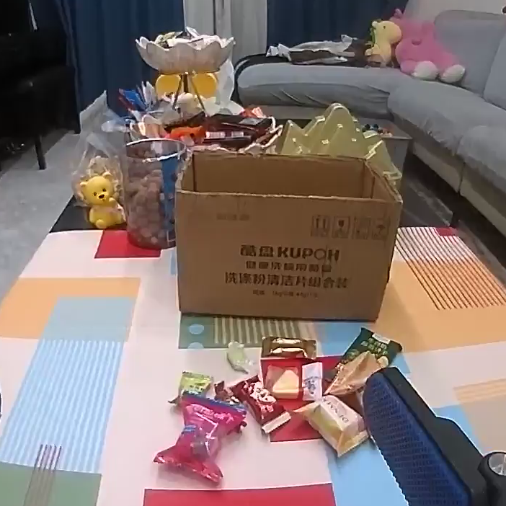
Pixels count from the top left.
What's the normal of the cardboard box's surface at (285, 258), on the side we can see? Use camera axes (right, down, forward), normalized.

[-0.01, 0.50, -0.86]

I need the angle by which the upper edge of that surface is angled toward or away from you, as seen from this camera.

31° toward me.

